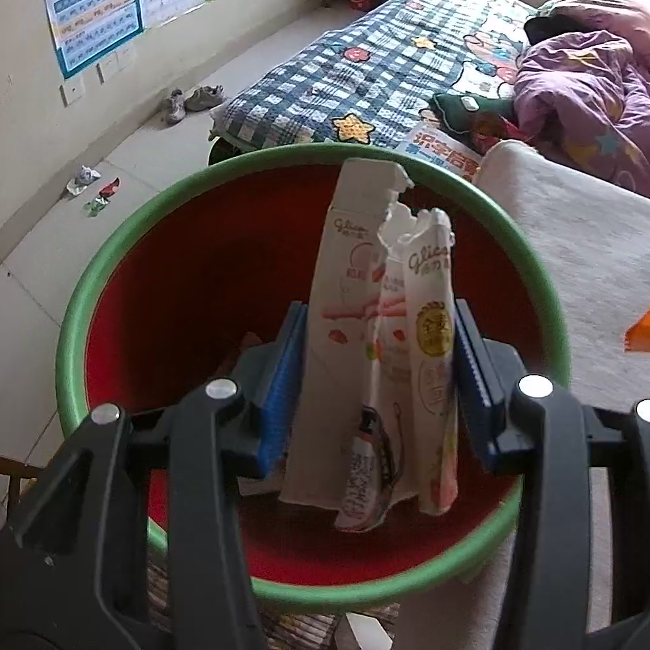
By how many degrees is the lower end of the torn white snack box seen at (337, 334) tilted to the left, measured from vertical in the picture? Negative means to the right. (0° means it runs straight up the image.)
9
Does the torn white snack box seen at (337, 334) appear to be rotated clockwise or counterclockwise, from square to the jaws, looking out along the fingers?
CW
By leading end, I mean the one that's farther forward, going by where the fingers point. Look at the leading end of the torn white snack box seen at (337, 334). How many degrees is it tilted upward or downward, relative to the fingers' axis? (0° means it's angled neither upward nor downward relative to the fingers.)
up by 48°
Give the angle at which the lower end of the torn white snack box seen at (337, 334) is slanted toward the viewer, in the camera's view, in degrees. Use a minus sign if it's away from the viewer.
10
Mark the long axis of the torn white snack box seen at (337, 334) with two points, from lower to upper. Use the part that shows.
(311, 509) and (365, 157)
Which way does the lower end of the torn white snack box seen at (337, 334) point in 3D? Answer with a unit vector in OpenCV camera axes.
(-0.16, 0.97, -0.16)
